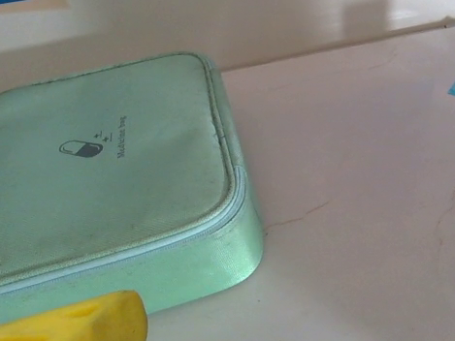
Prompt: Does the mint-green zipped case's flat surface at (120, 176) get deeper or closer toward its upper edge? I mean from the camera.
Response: Deeper

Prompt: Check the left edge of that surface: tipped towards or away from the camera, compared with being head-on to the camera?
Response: Away

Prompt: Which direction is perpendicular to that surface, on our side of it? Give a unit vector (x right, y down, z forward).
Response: x=-0.21, y=-0.70, z=-0.68

